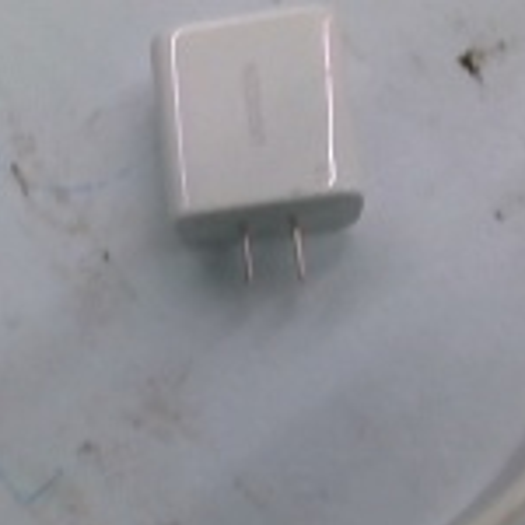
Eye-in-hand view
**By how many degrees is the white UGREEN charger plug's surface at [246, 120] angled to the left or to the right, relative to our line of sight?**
to the left by 5 deg

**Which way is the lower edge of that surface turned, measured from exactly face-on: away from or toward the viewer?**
toward the viewer

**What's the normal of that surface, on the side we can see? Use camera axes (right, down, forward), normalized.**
x=-0.05, y=-0.27, z=-0.96

